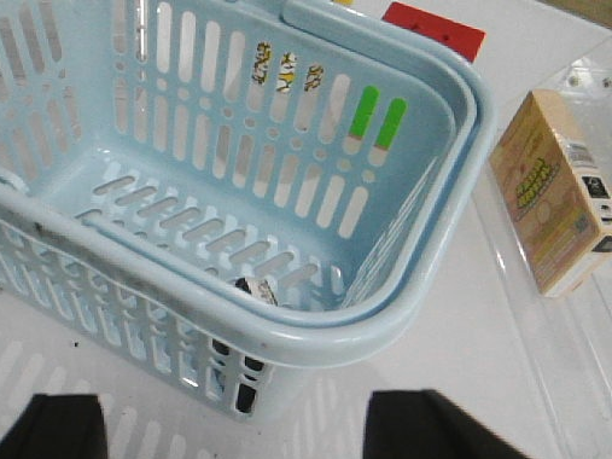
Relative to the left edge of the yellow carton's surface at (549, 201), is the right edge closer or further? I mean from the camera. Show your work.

Normal (right, down, forward): [-0.97, -0.05, -0.23]
Result: Closer

